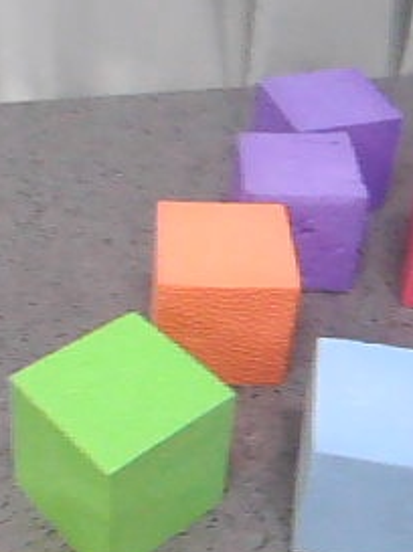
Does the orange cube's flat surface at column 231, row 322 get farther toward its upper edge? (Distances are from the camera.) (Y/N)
N
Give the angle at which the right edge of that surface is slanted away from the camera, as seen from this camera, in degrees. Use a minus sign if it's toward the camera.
7
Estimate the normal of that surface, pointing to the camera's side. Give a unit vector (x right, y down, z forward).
(0.08, 0.64, -0.77)
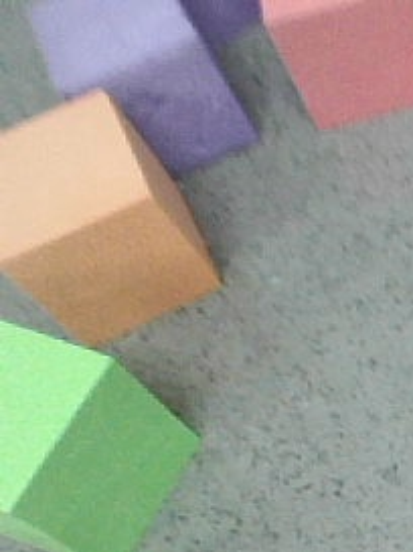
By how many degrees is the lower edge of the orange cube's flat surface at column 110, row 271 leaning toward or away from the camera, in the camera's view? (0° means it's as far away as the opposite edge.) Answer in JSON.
{"direction": "away", "degrees": 44}
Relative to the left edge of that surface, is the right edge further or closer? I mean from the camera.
Further.
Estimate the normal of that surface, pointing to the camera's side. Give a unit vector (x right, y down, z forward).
(0.29, 0.68, -0.67)
